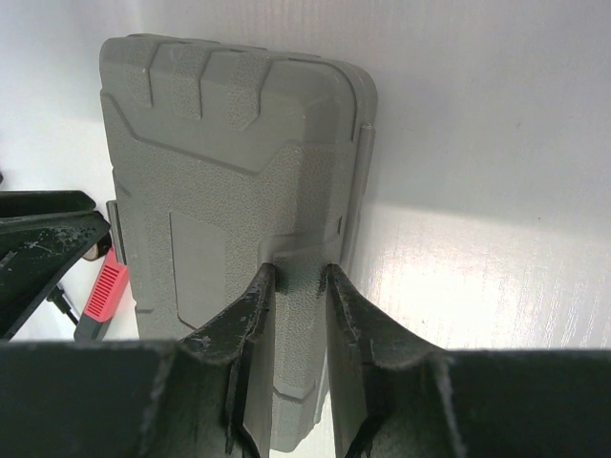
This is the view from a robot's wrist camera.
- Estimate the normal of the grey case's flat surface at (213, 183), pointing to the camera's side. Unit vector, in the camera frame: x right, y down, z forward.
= [-0.49, 0.37, -0.79]
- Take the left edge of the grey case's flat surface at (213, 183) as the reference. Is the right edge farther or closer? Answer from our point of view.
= Closer
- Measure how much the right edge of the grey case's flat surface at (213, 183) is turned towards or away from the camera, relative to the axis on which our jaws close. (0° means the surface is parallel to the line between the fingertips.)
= Towards the camera by 30°
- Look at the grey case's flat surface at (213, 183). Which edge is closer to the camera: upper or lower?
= The upper edge
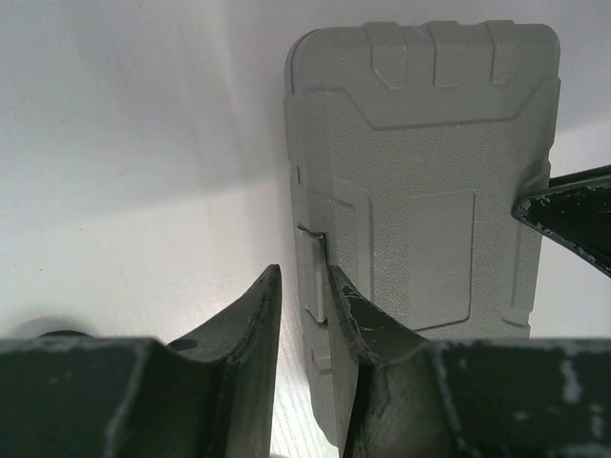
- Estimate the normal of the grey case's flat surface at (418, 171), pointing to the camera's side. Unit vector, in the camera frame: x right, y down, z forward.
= [0.24, 0.27, -0.93]
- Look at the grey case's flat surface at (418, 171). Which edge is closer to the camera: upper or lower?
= The upper edge
